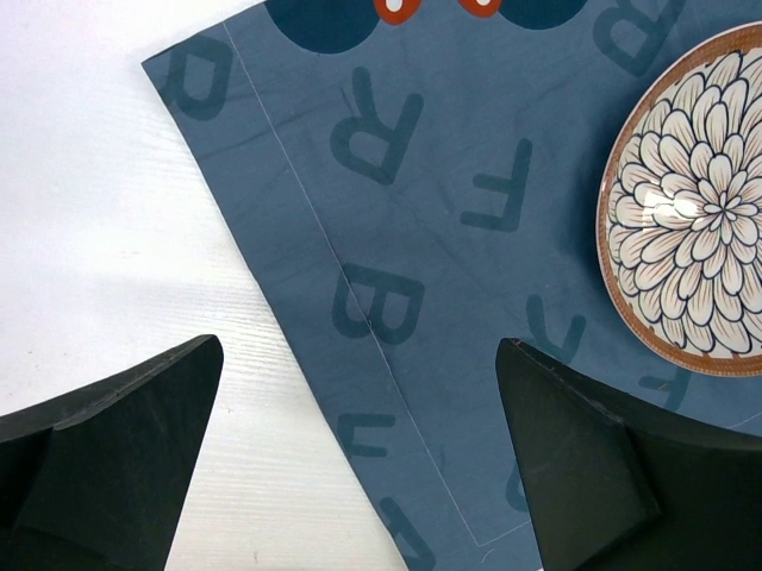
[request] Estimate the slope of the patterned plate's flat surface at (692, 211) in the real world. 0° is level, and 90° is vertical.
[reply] 1 degree
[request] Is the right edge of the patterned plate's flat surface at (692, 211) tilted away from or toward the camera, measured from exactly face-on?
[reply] Away
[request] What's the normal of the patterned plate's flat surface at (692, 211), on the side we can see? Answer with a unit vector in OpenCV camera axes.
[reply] (0.09, 0.16, -0.98)
